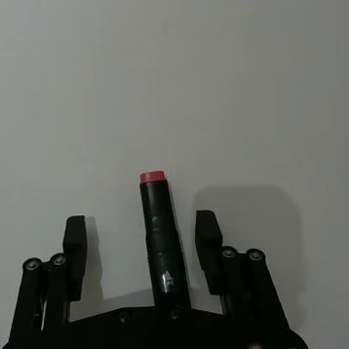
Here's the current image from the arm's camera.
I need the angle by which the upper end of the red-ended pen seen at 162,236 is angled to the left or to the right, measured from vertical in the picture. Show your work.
Ends: upper 150,171; lower 174,309
Result: 10° to the left.
